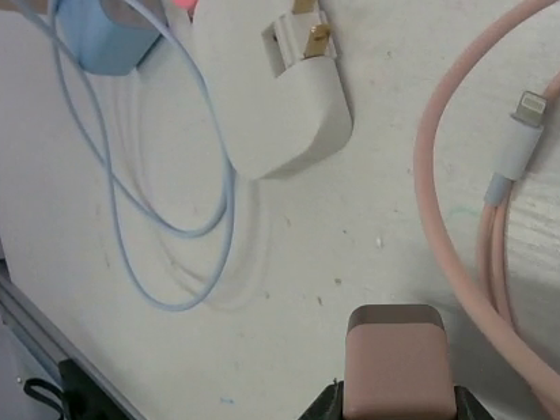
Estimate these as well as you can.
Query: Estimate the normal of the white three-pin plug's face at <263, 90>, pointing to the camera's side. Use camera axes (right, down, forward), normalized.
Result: (-0.78, 0.14, -0.60)
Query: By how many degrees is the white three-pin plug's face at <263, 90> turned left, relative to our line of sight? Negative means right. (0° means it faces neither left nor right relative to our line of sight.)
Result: 53
